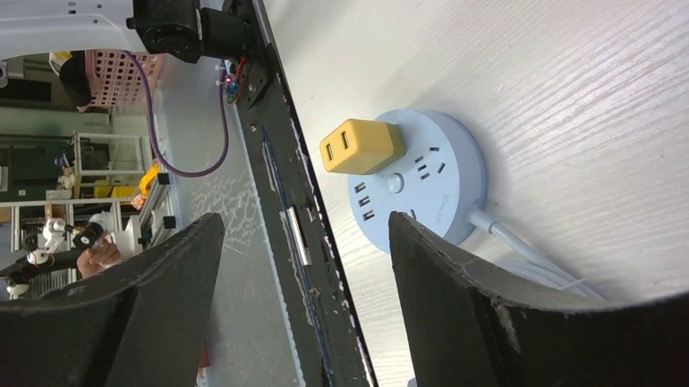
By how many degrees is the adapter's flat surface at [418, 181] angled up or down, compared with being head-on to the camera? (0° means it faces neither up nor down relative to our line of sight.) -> down by 1 degree
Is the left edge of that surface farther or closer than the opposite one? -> farther
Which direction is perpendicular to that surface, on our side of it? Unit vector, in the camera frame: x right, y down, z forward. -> (-0.77, 0.04, -0.64)
